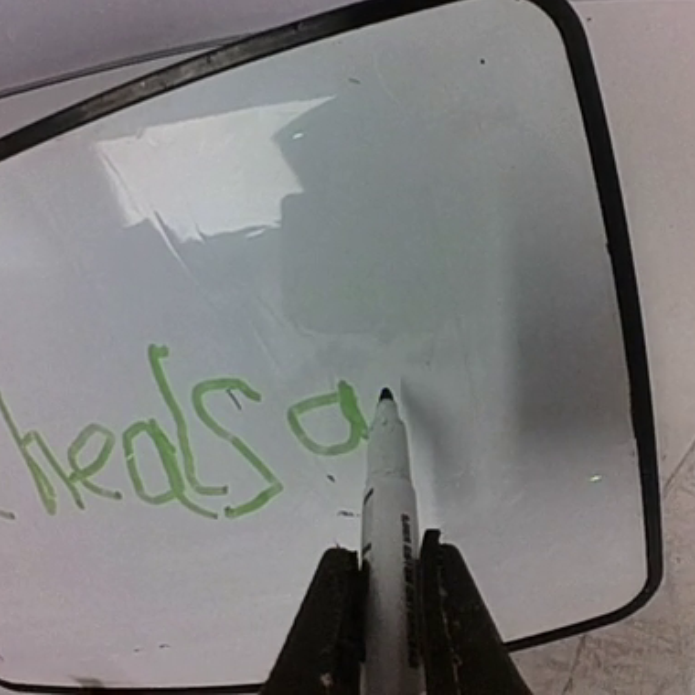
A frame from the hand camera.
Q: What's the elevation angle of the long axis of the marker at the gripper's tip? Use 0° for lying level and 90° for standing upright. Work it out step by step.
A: Ends: upper (389, 388); lower (391, 694)
Axis, lower to upper (right, down, forward): [0.06, -0.27, 0.96]
Up: [-0.29, -0.50, -0.82]
Result: 42 degrees
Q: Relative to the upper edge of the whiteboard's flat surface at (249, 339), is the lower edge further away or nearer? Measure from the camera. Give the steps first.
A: Normal (right, down, forward): [-0.07, 0.41, -0.91]
Result: further away
